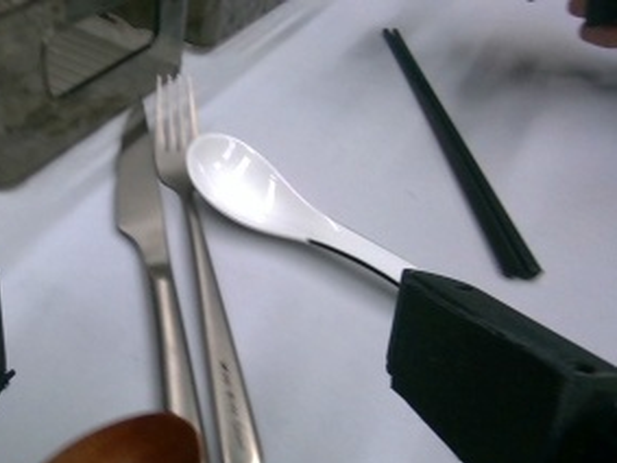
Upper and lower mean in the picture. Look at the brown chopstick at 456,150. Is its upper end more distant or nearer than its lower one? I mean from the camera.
More distant
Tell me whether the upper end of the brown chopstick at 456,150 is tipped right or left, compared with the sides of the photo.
Left
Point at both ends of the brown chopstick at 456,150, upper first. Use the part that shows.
387,27 and 526,279
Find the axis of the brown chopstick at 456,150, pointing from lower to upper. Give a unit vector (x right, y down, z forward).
[-0.13, -0.71, 0.69]
